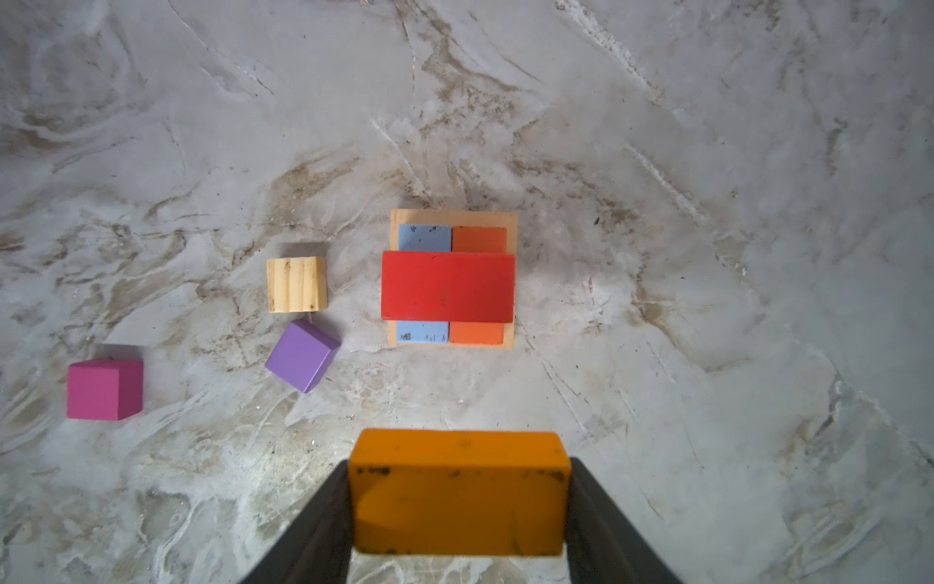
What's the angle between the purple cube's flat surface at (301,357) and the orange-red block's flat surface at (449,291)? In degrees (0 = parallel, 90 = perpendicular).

1 degree

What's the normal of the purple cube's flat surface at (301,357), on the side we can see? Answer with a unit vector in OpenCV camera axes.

[0.00, 0.04, -1.00]

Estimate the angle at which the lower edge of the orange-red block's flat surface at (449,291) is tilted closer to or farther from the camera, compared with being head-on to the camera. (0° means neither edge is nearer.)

3 degrees farther from the camera

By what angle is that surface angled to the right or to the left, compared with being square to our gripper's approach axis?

1 degree to the left

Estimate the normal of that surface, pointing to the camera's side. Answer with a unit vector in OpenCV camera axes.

[0.02, 0.05, -1.00]

